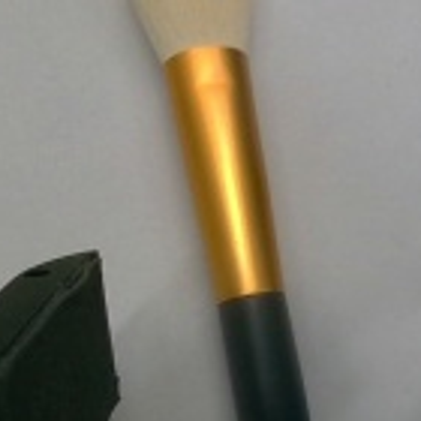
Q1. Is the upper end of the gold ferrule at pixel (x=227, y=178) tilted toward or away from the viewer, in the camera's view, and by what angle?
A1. away from the viewer by 19 degrees

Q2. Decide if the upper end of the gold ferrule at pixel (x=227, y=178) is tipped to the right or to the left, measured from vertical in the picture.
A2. to the left

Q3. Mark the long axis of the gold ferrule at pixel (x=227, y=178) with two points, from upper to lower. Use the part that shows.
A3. (x=202, y=47) and (x=250, y=296)

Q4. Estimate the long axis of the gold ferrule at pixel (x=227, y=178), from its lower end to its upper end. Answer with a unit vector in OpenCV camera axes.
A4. x=-0.17, y=-0.94, z=0.28

